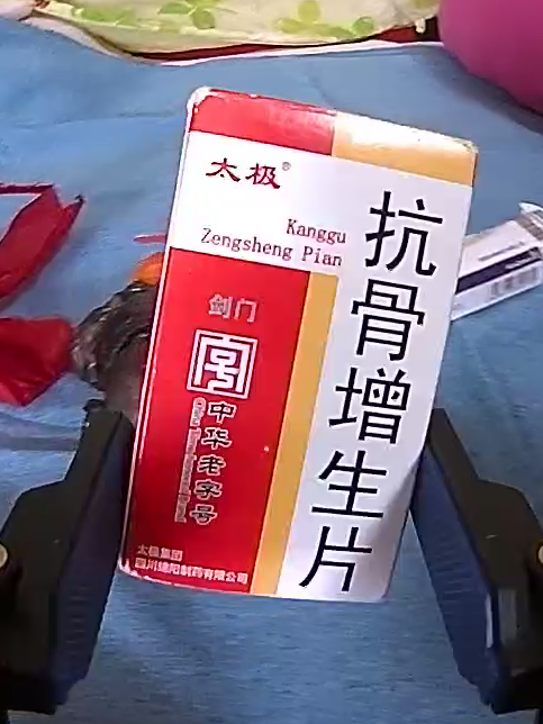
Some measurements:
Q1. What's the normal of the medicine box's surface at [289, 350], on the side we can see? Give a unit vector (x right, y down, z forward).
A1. x=0.10, y=0.20, z=-0.98

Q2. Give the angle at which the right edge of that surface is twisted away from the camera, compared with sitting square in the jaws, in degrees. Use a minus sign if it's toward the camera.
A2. 4

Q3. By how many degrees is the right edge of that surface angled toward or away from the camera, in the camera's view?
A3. 7 degrees away from the camera

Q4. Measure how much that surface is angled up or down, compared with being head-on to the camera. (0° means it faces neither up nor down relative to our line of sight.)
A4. 10 degrees down

